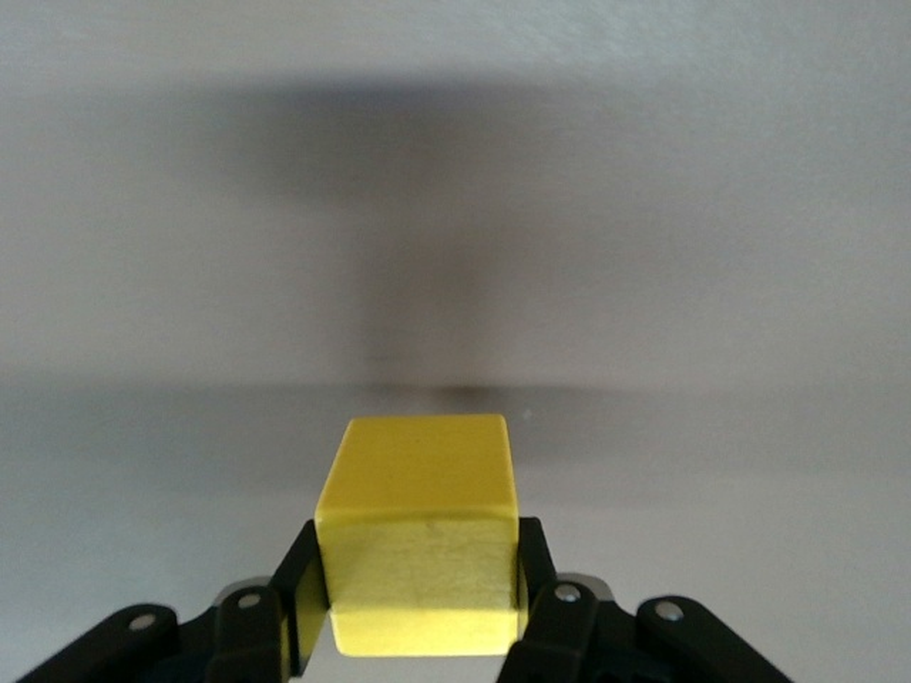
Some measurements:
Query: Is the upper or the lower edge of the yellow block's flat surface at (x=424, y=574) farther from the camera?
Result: Lower
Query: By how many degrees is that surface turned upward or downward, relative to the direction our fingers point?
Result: Down by 13°
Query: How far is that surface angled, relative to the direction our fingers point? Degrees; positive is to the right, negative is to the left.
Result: -1
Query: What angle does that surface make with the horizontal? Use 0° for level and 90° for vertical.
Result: 7°
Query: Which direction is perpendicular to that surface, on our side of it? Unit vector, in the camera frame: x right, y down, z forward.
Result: x=0.00, y=0.33, z=-0.94
